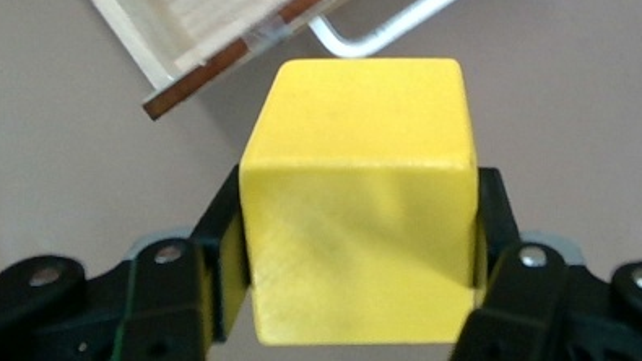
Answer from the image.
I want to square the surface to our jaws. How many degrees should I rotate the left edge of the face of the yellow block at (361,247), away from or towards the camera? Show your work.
Normal (right, down, forward): x=-0.11, y=0.53, z=-0.84
Line between the fingertips: x=0.99, y=0.01, z=-0.13
Result: 0°
